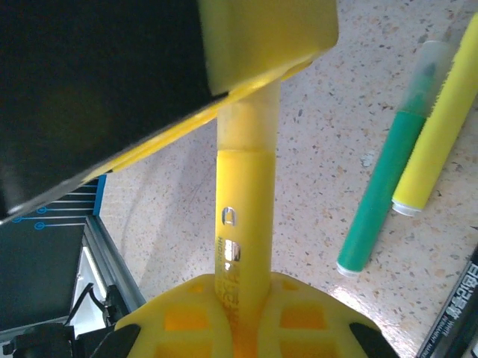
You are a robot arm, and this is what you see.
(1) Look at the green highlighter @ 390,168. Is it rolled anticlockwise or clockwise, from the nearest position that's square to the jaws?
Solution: Clockwise.
